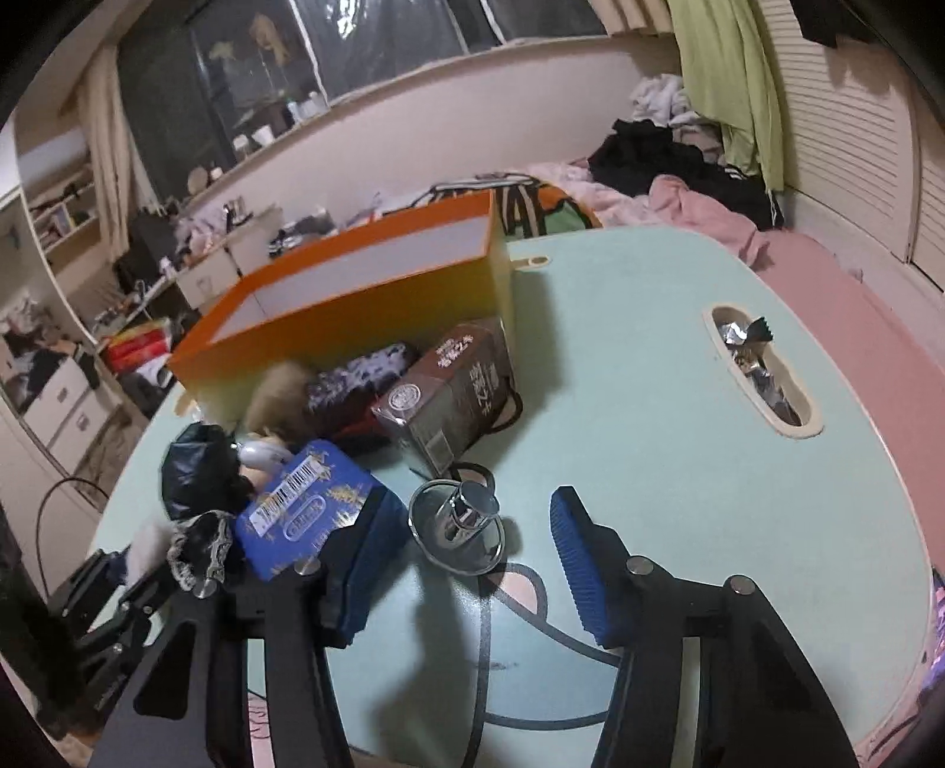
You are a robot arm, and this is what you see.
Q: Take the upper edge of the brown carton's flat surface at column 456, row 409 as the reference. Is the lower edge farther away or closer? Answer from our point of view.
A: Farther away.
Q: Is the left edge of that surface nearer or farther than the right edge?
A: Nearer.
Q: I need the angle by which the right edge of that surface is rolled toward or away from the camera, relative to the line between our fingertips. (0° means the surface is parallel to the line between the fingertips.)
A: Away by 50°.
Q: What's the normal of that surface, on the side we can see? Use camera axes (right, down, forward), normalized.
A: x=0.76, y=0.26, z=-0.59
